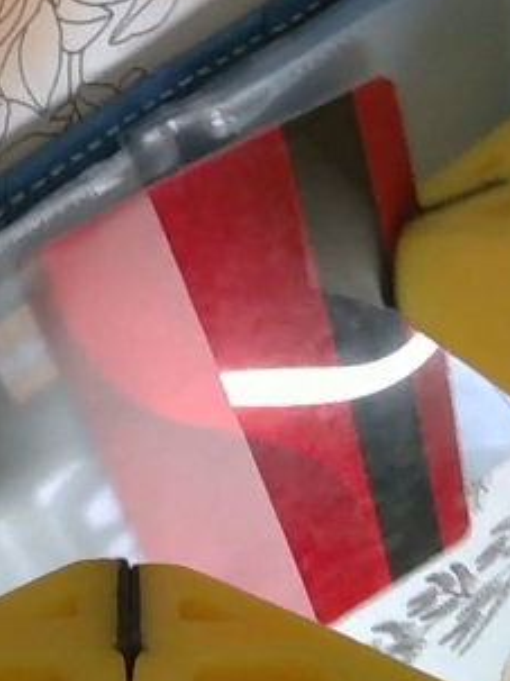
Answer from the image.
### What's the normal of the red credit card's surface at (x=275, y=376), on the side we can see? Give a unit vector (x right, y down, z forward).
[0.53, 0.37, -0.76]

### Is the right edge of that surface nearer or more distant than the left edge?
More distant

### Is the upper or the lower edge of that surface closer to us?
Upper

